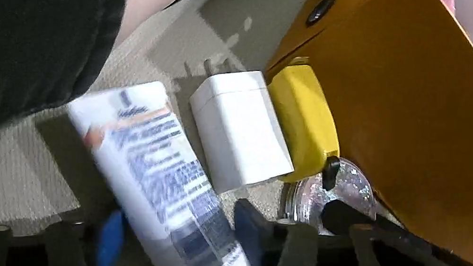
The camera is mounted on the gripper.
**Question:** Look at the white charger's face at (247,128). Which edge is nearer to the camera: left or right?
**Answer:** left

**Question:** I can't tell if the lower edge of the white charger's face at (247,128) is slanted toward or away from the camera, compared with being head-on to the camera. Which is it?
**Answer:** toward

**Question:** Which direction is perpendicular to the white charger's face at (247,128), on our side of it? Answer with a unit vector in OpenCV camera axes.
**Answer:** x=0.38, y=-0.30, z=-0.87

